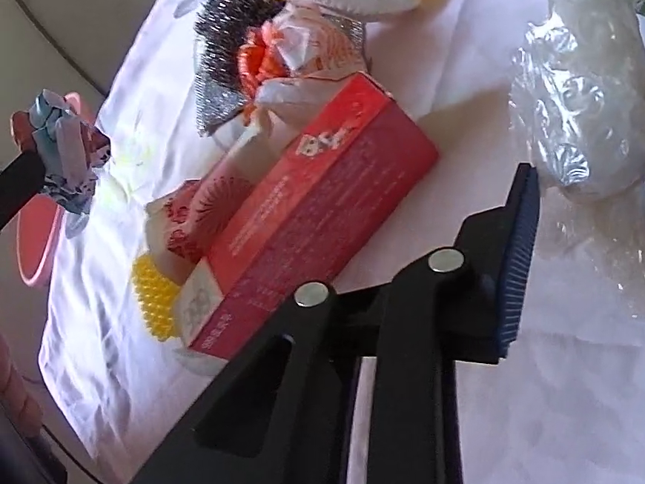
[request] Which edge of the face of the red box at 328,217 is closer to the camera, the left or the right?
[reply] The left edge.
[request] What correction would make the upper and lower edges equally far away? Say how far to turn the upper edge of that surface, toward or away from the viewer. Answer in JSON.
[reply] {"turn": "away", "degrees": 36}
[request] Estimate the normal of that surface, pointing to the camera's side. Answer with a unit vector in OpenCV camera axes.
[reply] x=0.35, y=0.58, z=-0.73
